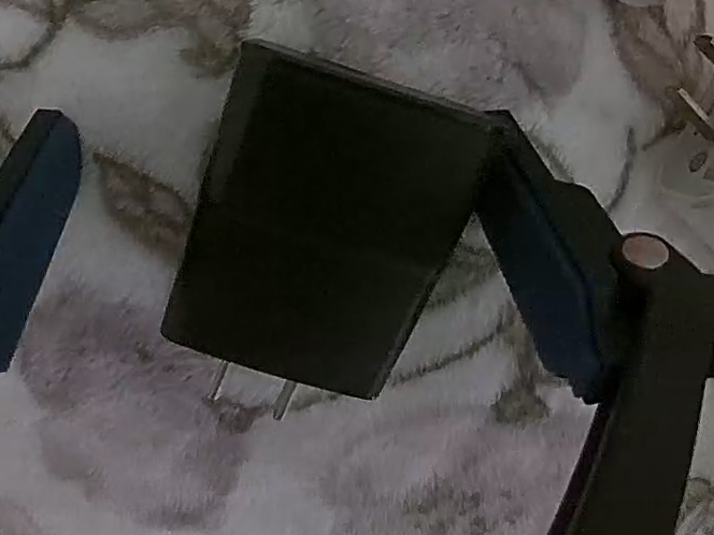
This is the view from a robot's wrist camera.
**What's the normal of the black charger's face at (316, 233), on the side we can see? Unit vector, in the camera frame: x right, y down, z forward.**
[0.04, 0.47, -0.88]

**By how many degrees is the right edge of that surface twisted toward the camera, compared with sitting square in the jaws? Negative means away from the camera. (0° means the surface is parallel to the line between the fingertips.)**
6

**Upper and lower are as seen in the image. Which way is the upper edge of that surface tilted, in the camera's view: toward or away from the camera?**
toward the camera

